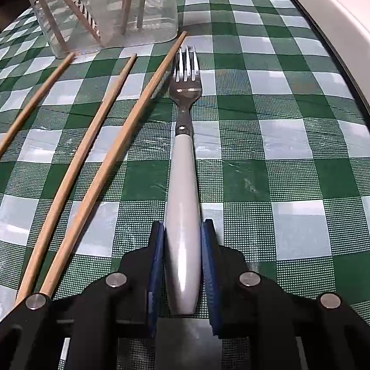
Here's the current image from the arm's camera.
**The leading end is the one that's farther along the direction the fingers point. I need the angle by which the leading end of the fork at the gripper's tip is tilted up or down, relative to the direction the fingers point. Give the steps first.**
Ends: upper [183, 46]; lower [182, 314]
Axis, lower to upper (right, down, forward): x=0.00, y=-0.84, z=0.55
Fingers: x=-0.01, y=-0.33, z=0.95
Result: 38 degrees up.

